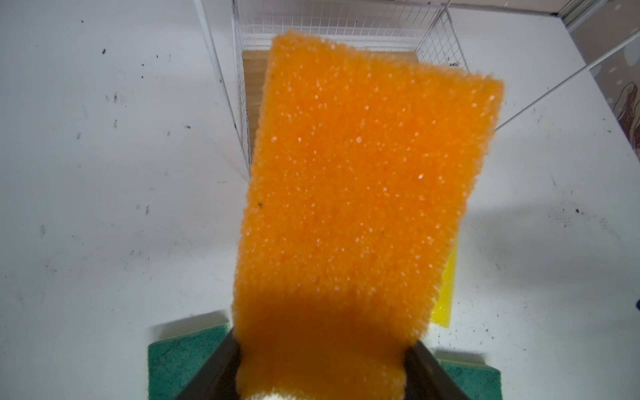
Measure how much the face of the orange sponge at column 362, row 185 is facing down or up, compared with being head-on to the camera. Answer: Down by 7°.
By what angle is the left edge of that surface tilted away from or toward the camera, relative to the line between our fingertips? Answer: Away by 3°.
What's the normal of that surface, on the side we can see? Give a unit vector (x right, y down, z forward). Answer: (-0.04, 0.19, -0.98)
